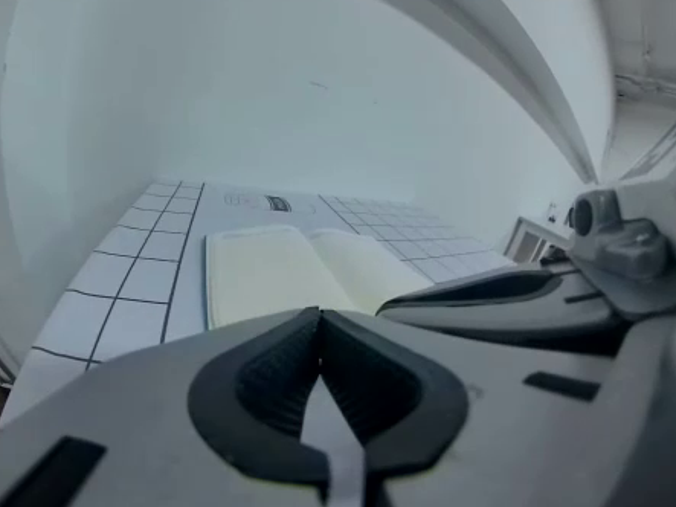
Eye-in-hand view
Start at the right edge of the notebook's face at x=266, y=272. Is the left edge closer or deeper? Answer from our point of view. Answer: Closer.
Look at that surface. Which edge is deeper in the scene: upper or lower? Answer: The upper edge.
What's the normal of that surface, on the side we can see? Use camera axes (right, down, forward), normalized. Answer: (0.24, -0.84, -0.48)
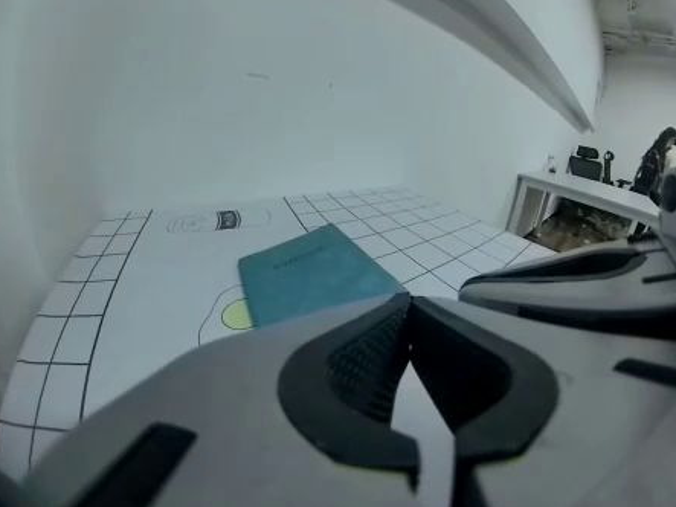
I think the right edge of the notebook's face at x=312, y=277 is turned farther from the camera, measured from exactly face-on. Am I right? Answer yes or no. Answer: No.
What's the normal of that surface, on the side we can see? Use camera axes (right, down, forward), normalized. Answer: (-0.19, -0.75, -0.63)
